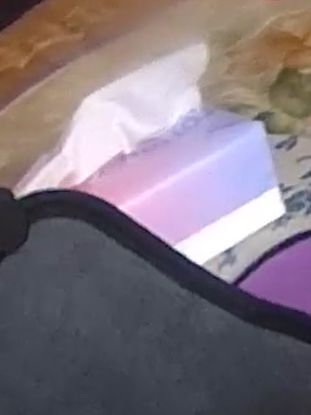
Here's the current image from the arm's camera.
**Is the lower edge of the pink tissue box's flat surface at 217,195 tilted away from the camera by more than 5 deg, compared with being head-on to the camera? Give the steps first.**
Normal (right, down, forward): [0.41, 0.22, -0.88]
Result: Yes.

